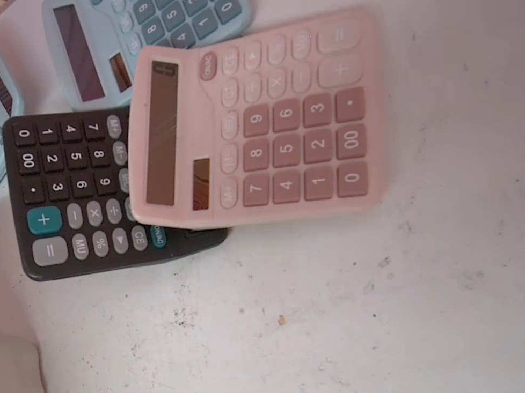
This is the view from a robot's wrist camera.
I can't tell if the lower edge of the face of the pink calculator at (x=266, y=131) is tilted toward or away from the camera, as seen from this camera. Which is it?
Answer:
toward
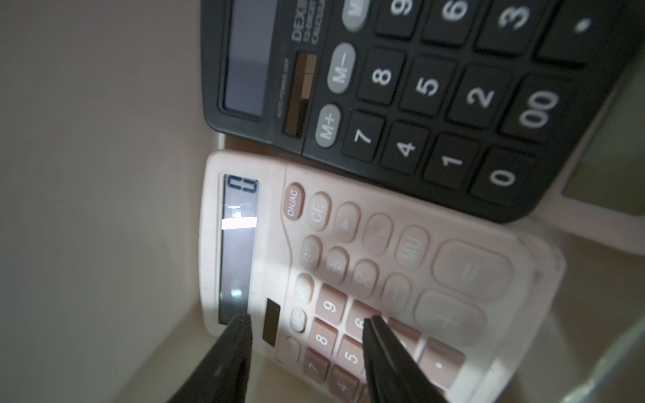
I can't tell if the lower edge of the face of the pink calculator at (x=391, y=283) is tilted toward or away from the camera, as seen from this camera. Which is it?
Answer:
away
